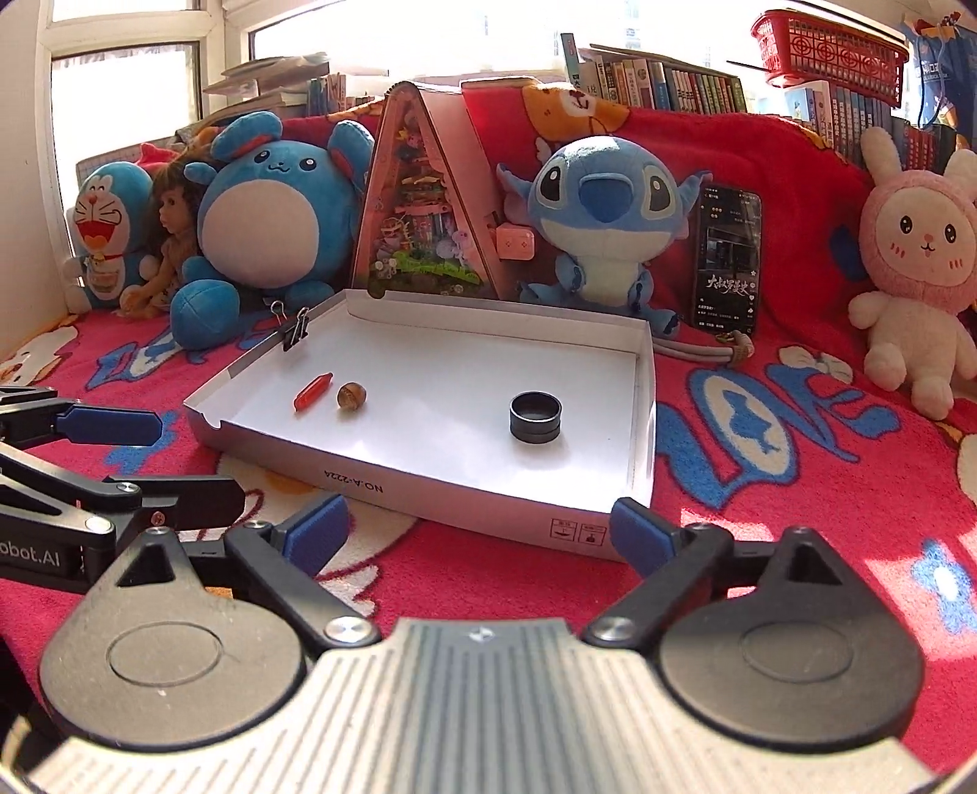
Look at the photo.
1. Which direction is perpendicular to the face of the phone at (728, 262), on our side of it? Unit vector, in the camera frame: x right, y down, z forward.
x=-0.22, y=0.18, z=-0.96
